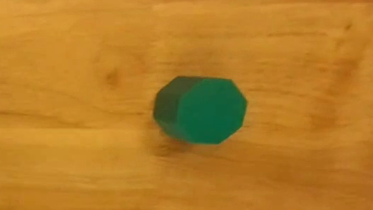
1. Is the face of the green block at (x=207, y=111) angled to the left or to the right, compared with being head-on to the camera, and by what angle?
Right by 23°
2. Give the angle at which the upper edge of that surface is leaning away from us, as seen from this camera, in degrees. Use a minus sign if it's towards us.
-8
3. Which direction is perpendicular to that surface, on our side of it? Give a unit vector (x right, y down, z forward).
[0.36, 0.11, -0.93]
